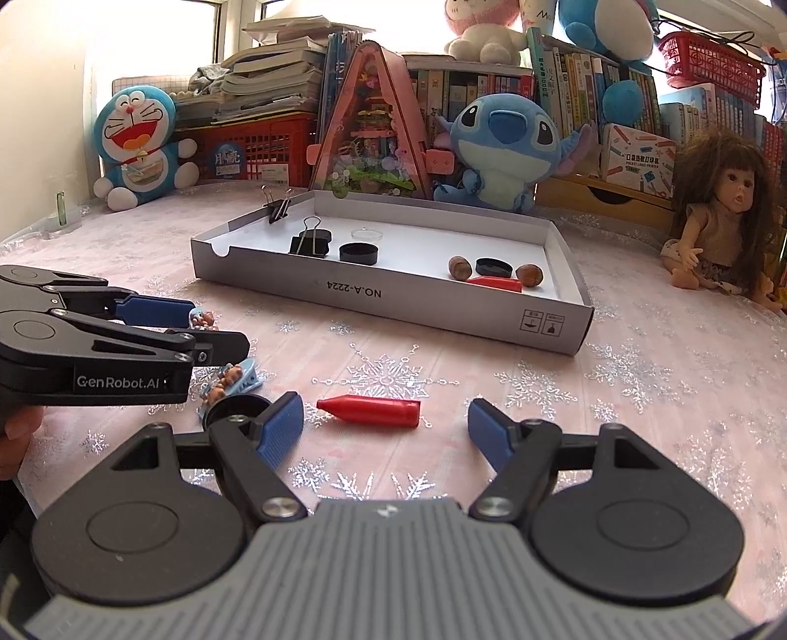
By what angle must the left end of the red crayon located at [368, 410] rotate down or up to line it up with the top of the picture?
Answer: Turn it 7 deg down
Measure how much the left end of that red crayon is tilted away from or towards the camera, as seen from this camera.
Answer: 4 deg away from the camera
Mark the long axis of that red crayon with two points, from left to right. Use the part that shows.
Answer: [316, 403] and [419, 416]
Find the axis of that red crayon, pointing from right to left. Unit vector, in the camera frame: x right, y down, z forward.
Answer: x=-0.99, y=-0.10, z=0.03
